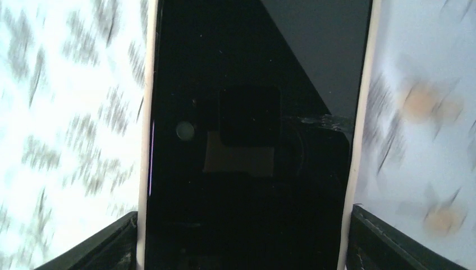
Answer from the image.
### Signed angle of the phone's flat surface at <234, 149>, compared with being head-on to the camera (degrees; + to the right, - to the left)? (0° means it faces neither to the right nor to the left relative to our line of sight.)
-2

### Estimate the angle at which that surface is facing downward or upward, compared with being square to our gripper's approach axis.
21° upward.

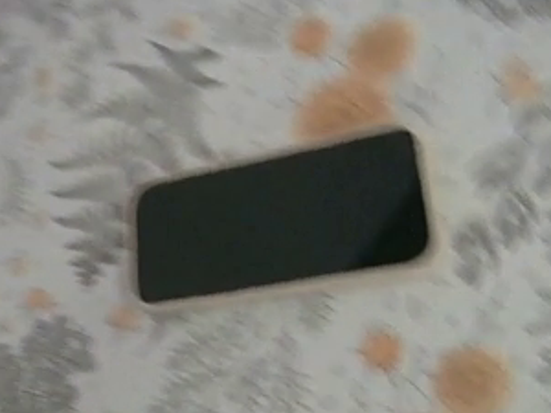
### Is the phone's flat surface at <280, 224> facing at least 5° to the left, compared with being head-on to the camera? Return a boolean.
True

